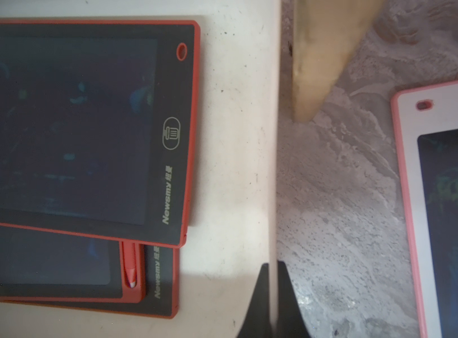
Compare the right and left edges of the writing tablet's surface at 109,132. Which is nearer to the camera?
The right edge
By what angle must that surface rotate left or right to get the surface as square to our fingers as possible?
Turn it right by 6°
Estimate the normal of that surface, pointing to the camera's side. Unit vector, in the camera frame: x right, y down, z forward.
x=-0.31, y=0.03, z=-0.95
